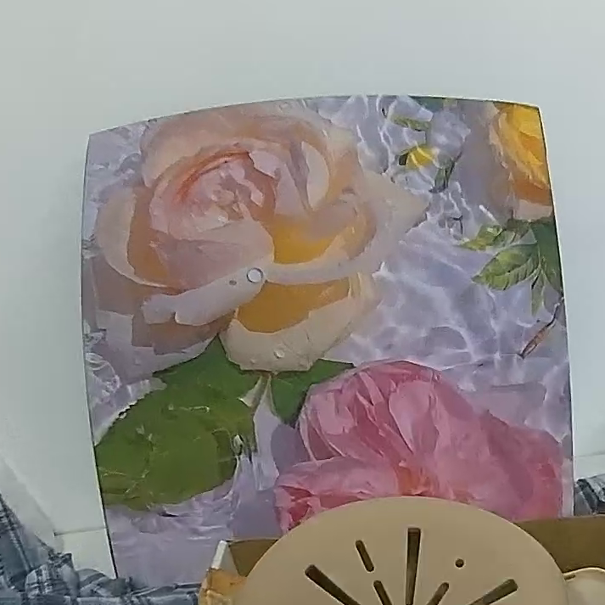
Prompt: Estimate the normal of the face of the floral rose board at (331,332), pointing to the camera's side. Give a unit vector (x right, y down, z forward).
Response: x=-0.02, y=-0.17, z=-0.99

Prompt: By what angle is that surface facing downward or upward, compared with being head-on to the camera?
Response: Up by 6°

